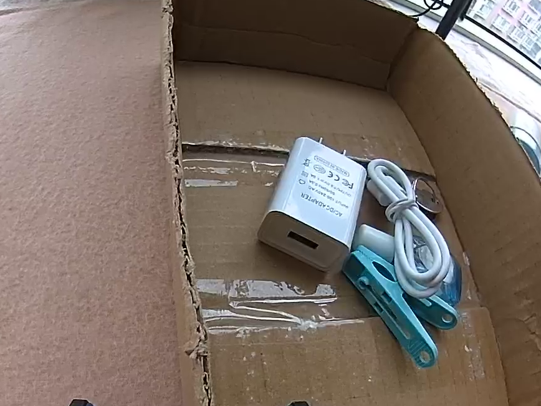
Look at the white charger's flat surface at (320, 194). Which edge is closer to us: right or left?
left
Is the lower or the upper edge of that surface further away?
upper
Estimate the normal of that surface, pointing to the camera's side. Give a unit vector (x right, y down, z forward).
[0.30, -0.58, -0.76]
